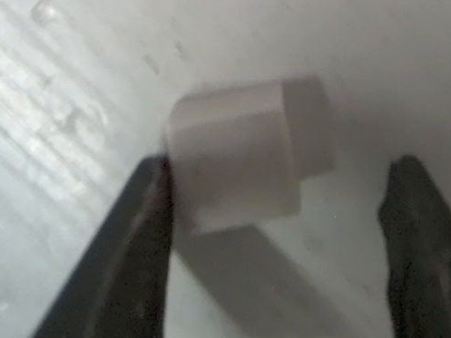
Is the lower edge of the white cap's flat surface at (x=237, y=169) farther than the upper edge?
Yes

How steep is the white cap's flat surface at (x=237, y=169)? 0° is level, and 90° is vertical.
4 degrees

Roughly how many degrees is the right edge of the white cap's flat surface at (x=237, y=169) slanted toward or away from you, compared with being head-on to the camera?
4 degrees toward

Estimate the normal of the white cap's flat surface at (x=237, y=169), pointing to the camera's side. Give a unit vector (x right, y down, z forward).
[-0.08, 0.46, -0.88]

